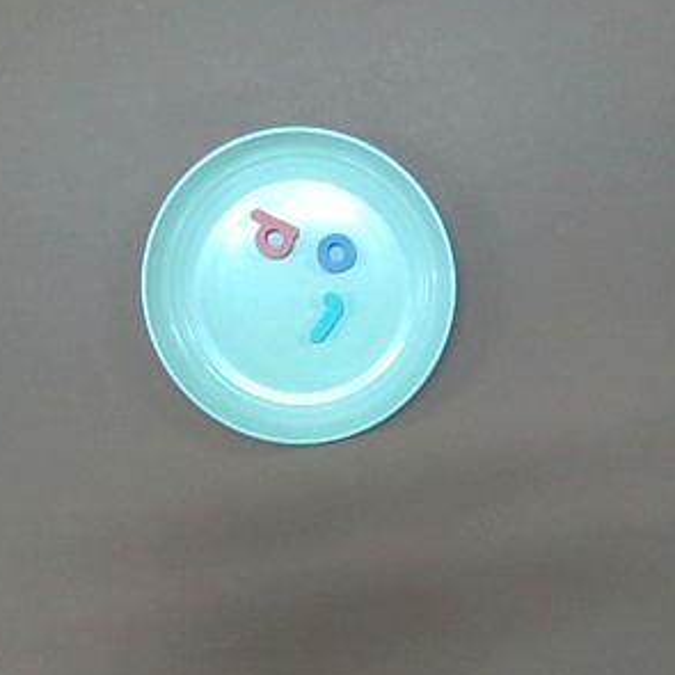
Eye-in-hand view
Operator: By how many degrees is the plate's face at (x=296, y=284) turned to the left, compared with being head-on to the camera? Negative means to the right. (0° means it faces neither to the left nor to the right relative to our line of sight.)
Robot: 4
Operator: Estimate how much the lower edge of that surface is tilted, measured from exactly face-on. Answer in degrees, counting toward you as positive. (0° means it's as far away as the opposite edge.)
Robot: 0
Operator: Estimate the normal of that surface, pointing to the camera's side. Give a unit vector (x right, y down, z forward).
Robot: (-0.02, 0.06, -1.00)
